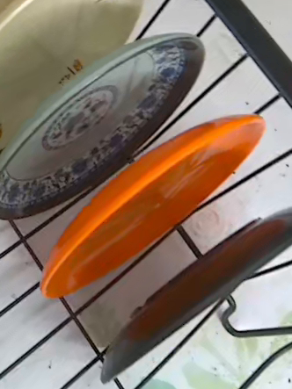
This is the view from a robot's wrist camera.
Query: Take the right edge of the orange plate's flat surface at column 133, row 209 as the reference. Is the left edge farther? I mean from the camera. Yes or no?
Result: no
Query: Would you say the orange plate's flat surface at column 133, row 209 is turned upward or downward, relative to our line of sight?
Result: downward
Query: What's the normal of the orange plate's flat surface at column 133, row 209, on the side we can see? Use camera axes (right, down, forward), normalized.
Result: x=0.60, y=0.77, z=-0.21
